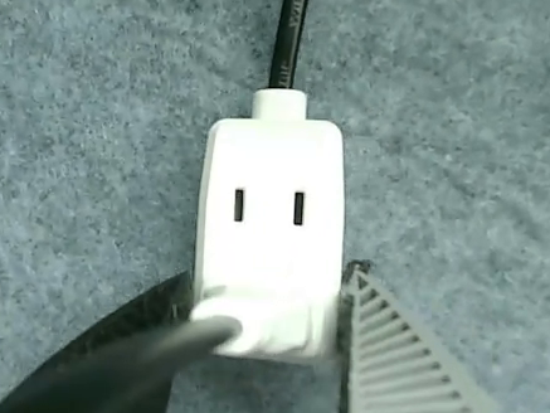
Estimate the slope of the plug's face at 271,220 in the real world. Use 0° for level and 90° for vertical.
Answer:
8 degrees.
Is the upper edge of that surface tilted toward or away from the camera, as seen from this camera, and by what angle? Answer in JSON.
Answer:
{"direction": "away", "degrees": 1}
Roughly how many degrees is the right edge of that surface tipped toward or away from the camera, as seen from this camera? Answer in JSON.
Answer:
{"direction": "toward", "degrees": 1}
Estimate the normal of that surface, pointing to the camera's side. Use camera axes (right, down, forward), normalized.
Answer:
(-0.02, -0.04, -1.00)
